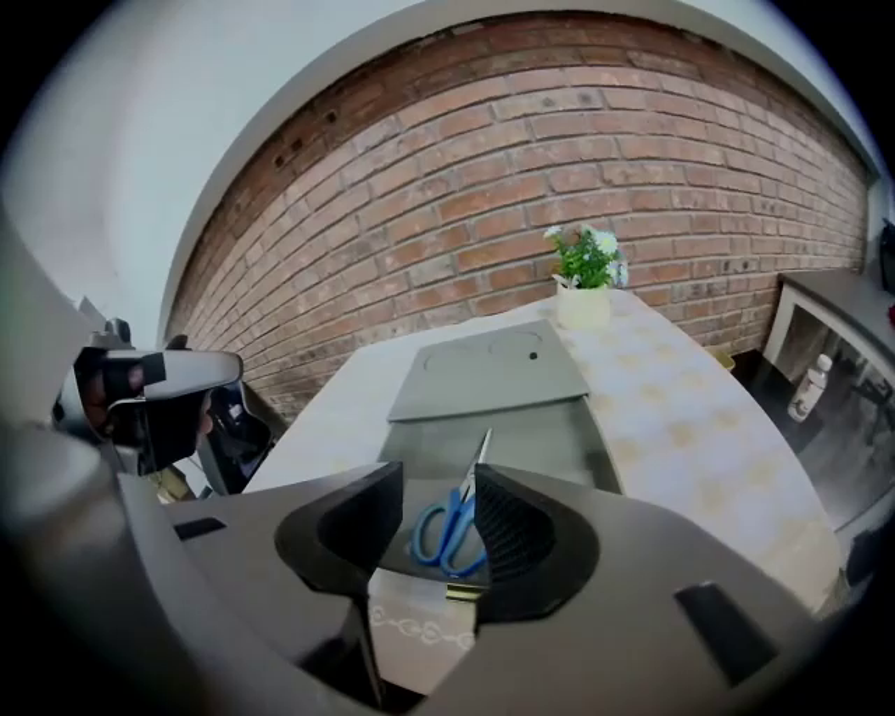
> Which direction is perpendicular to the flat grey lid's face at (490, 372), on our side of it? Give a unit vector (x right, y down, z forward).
(-0.32, -0.81, -0.49)
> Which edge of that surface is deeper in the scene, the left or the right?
the left edge
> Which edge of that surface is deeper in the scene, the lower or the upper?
the upper edge
